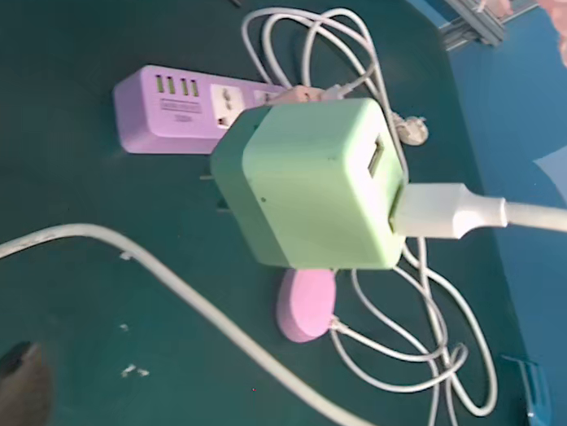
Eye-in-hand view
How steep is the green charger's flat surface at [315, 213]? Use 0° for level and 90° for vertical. 90°
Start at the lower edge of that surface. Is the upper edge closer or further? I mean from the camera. closer
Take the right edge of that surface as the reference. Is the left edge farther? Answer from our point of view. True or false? true
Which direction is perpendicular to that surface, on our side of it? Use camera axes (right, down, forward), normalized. (-0.31, 0.72, -0.62)
